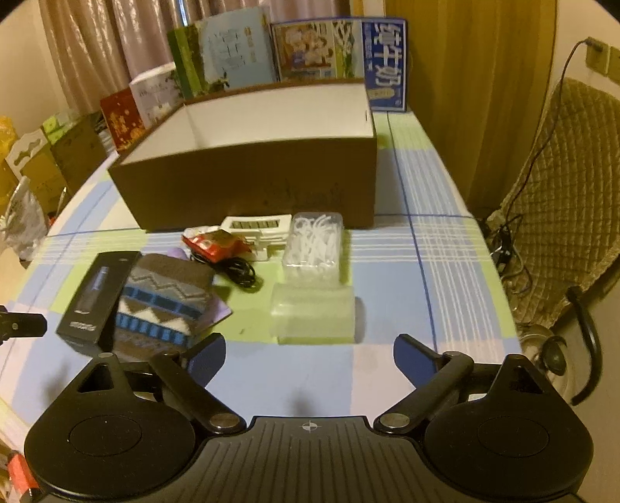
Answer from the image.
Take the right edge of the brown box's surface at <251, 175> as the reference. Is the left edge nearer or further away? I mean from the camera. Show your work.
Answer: Normal (right, down, forward): x=-0.12, y=0.75, z=-0.65
Result: further away
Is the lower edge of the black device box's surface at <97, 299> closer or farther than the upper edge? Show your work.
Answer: Normal (right, down, forward): x=-0.06, y=-0.69, z=-0.72
Result: closer
